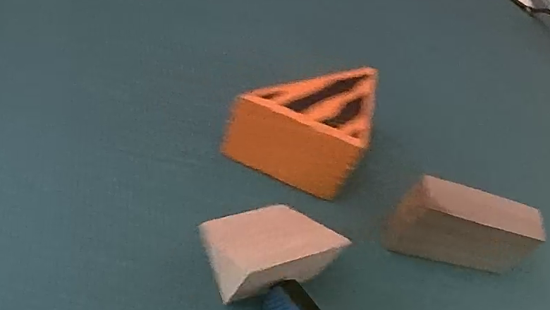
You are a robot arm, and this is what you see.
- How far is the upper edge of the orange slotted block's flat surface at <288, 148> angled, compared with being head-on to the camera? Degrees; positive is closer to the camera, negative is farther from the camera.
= 45
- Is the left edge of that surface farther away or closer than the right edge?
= farther away
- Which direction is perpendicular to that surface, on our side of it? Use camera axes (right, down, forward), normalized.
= (-0.27, 0.70, -0.66)
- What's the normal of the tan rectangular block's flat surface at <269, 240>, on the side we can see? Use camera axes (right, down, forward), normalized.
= (0.05, -0.88, -0.48)
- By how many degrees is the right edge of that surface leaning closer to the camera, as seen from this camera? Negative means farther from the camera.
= -7
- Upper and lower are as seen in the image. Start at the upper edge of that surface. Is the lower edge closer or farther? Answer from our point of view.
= closer
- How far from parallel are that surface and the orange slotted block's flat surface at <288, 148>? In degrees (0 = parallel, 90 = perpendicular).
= 72°
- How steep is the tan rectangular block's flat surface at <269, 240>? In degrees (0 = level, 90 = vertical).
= 26°
